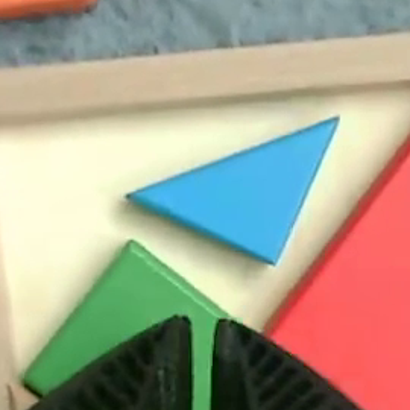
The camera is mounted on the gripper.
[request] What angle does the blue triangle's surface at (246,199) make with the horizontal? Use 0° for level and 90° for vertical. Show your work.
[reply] Normal (right, down, forward): x=0.06, y=-0.10, z=-0.99
Up: x=0.06, y=-0.03, z=-1.00
Result: 4 deg
